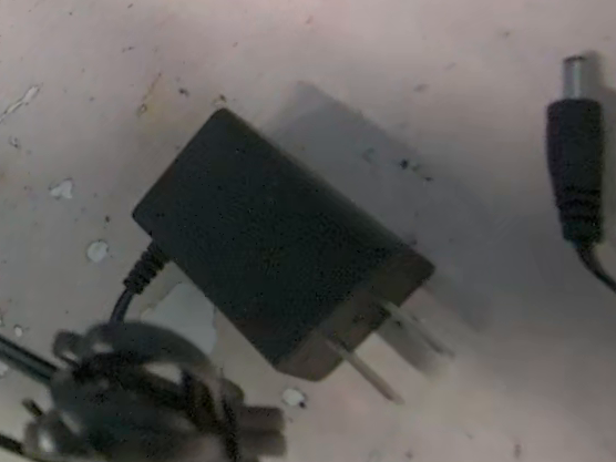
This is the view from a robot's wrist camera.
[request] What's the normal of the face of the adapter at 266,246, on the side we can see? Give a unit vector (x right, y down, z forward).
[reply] (-0.35, -0.22, -0.91)
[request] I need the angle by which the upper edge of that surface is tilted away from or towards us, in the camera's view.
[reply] away from us by 13°
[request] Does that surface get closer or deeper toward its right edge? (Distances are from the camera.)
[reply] closer
